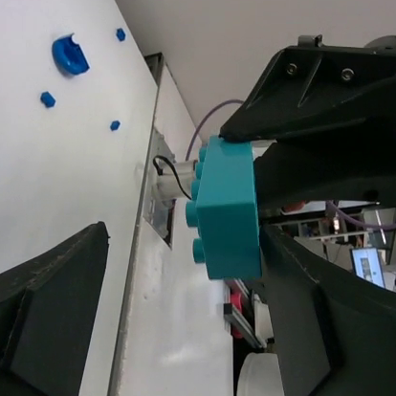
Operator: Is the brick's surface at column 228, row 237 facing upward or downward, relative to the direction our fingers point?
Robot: upward
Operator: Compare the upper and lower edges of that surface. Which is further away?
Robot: the lower edge
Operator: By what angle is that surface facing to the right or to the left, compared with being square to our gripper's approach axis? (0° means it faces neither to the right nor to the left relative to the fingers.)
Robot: to the left by 7 deg
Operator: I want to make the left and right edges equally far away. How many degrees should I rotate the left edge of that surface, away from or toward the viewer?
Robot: turn it toward the viewer by 2 deg
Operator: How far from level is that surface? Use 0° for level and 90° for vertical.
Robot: 86 deg
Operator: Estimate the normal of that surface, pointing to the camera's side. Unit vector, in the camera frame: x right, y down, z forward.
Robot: (-0.10, 0.48, -0.87)
